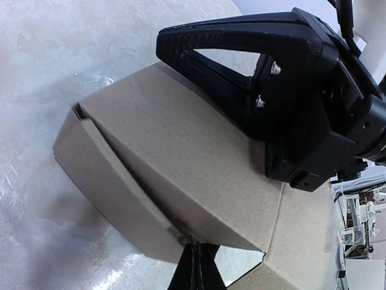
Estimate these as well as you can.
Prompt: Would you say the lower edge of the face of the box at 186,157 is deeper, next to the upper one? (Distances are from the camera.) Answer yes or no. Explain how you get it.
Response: Normal (right, down, forward): [0.42, -0.51, -0.75]
Result: No

